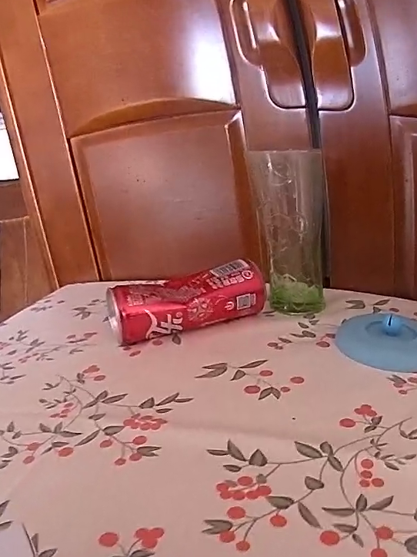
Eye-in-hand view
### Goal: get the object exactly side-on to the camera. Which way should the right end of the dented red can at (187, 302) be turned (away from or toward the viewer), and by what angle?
turn it 16 degrees toward the viewer

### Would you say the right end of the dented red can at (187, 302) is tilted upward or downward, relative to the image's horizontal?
upward

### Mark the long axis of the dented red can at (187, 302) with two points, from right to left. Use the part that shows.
(265, 285) and (110, 322)

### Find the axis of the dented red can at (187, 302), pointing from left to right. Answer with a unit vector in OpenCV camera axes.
x=0.92, y=-0.22, z=0.32

